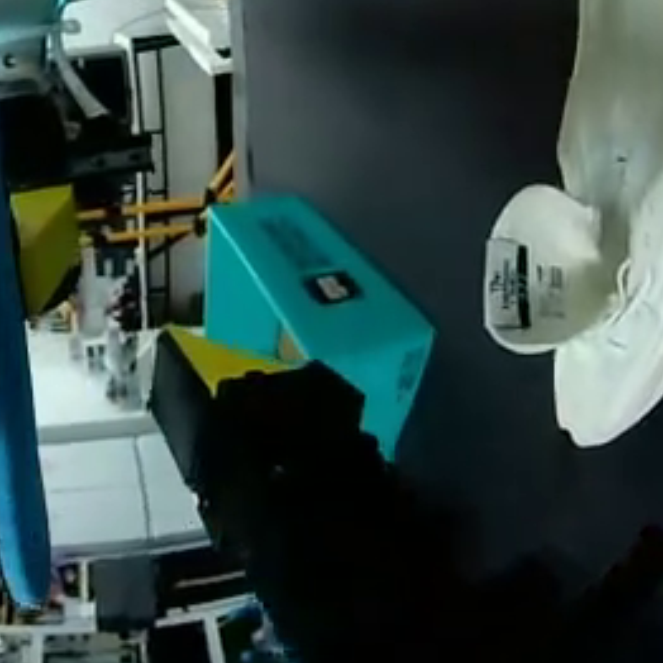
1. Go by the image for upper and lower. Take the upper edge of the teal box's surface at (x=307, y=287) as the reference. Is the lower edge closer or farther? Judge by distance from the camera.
Closer
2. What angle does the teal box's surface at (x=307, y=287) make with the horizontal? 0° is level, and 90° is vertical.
89°
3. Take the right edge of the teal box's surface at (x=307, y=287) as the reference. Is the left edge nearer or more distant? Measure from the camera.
Nearer
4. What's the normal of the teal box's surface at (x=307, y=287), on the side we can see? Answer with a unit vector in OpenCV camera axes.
[0.12, -0.80, -0.59]
